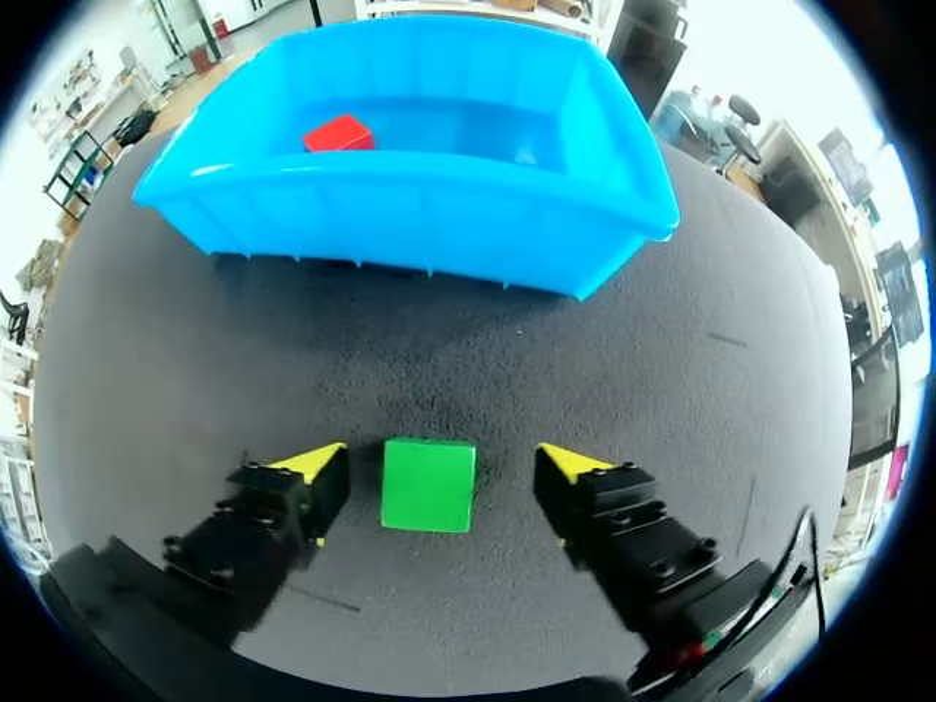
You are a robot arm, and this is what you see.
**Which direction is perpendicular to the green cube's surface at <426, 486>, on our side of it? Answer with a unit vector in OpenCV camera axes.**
x=0.09, y=-0.23, z=-0.97

